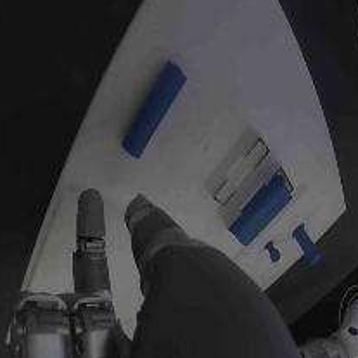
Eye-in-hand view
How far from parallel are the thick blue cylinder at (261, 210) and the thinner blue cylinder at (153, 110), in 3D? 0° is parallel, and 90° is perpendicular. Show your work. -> Ends: upper (286, 181); lower (236, 238)
Axis, lower to upper (right, down, forward): (0.63, -0.73, -0.28)
Other ends: upper (178, 68); lower (129, 153)
Other axis, lower to upper: (0.63, -0.75, -0.23)
Result: 3 degrees
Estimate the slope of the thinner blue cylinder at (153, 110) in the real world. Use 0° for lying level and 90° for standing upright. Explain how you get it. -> Ends: upper (178, 68); lower (129, 153)
Axis, lower to upper (right, down, forward): (0.63, -0.75, -0.23)
Up: (0.35, 0.57, -0.74)
Result: 2 degrees
